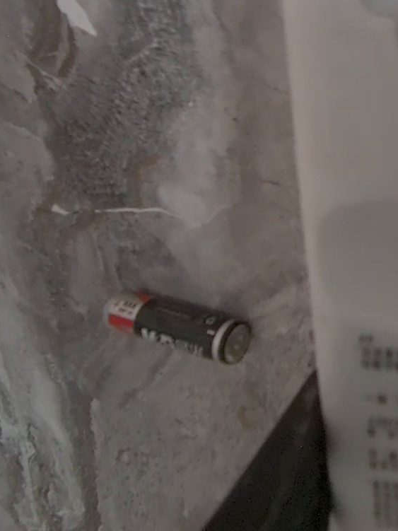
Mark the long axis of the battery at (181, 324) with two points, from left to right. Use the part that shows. (107, 302) and (248, 344)
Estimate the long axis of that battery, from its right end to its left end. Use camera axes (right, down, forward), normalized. x=-0.71, y=-0.22, z=0.67
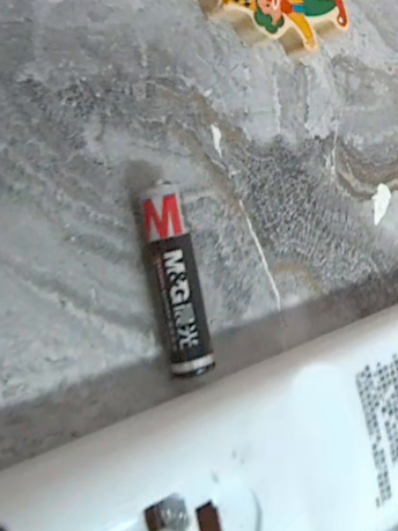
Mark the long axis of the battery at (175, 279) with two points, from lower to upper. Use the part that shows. (194, 376) and (156, 185)
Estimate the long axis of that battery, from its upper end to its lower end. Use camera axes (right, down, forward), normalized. x=0.23, y=0.97, z=-0.07
